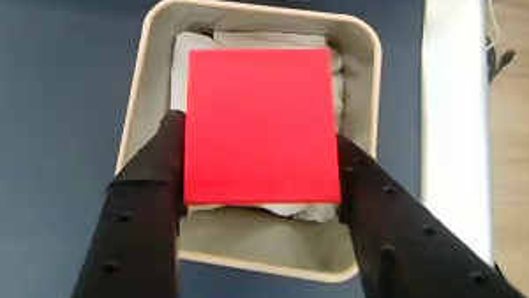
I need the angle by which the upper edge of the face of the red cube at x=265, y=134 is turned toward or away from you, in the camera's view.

1 degree away.

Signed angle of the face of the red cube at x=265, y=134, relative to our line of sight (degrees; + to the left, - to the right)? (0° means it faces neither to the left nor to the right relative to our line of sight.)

-3

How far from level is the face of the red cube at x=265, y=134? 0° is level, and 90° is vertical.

6 degrees.

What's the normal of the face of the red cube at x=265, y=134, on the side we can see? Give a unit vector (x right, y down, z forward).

x=0.05, y=0.01, z=-1.00

